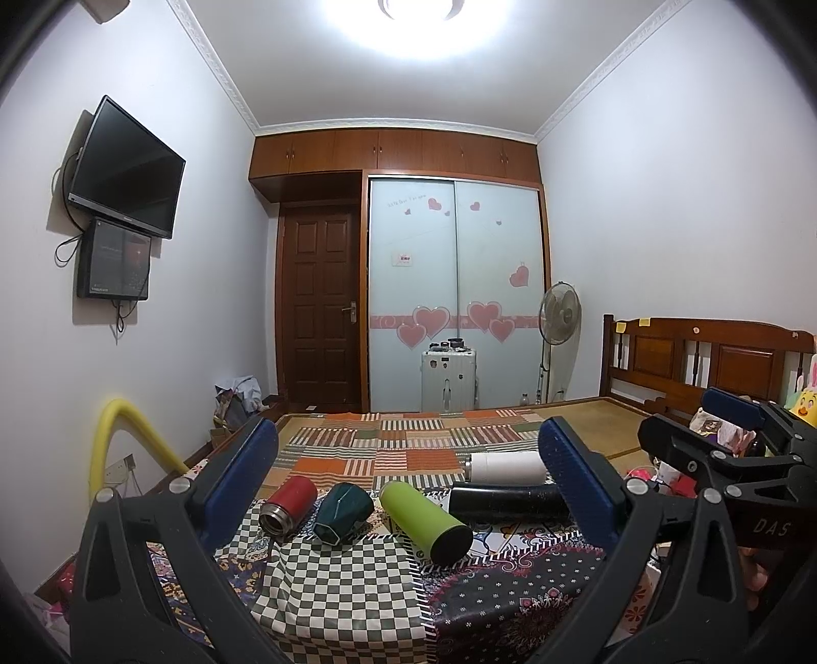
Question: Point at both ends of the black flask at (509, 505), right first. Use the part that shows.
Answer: (570, 500) and (447, 505)

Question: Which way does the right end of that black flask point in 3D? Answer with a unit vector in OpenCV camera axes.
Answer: x=0.96, y=-0.07, z=-0.28

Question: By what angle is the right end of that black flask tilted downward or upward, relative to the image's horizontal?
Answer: upward by 2 degrees

